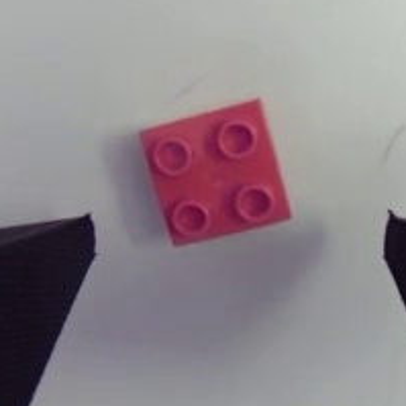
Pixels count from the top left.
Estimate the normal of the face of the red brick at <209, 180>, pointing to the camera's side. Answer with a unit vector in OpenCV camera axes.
[-0.15, 0.23, -0.96]
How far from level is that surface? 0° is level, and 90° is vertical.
2 deg
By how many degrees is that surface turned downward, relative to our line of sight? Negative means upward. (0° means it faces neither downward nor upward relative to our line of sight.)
11
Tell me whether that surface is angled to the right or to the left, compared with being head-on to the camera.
to the left
